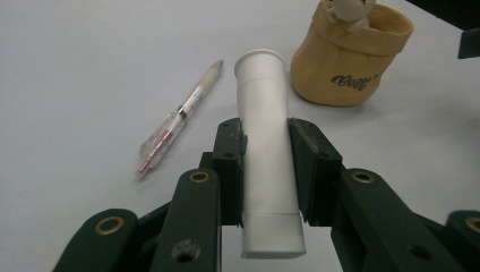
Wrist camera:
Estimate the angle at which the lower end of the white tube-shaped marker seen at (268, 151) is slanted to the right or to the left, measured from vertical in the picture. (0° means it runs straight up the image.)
2° to the right

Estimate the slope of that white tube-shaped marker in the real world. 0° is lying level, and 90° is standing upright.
13°

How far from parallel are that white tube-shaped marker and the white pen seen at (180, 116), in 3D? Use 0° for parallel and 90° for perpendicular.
24°

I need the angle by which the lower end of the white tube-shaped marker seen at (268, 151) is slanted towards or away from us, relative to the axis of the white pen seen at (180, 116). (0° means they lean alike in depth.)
15° away from us

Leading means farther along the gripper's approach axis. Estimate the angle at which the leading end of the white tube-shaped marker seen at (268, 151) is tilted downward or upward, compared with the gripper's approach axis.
44° upward

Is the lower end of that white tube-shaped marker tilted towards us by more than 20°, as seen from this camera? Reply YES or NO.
YES

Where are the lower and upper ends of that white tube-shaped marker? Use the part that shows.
(272, 258) and (263, 49)

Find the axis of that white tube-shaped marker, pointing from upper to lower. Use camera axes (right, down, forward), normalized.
(-0.02, 0.88, -0.48)

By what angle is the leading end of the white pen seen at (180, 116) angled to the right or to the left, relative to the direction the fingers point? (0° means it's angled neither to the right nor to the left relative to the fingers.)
22° to the right

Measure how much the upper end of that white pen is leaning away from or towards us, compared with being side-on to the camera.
41° away from us

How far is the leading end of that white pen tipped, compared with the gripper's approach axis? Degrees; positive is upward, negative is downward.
28

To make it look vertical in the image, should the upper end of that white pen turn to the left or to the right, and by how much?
turn it 38° to the left

